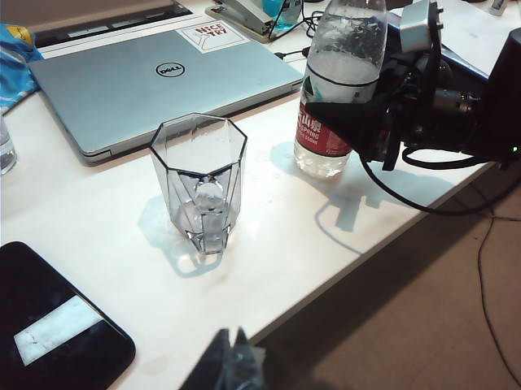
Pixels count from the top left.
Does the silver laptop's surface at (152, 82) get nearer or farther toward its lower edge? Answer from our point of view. Nearer
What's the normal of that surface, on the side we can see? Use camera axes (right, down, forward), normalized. [0.07, -0.66, -0.74]
